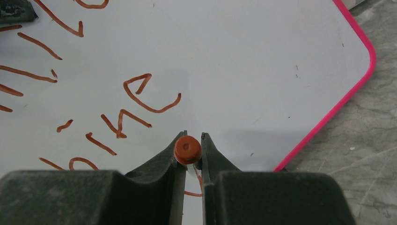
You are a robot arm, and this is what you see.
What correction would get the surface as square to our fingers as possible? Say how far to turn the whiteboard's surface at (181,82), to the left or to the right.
Turn it 12 degrees left
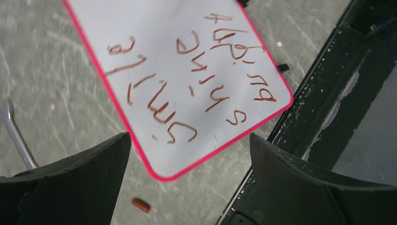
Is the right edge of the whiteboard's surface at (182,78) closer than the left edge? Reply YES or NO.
NO
